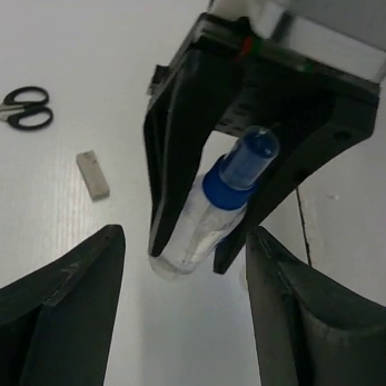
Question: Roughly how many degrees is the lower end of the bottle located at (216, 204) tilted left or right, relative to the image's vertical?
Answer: 33 deg left.

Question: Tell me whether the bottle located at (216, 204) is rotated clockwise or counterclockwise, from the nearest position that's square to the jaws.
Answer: Clockwise.

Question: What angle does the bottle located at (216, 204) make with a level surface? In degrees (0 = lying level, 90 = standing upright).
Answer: 73 deg.

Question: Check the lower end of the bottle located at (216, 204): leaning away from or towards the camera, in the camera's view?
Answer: Away.

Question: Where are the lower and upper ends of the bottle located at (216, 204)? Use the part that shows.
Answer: (166, 280) and (266, 128)

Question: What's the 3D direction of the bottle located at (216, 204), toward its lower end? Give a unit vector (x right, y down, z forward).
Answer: (-0.35, 0.61, 0.71)

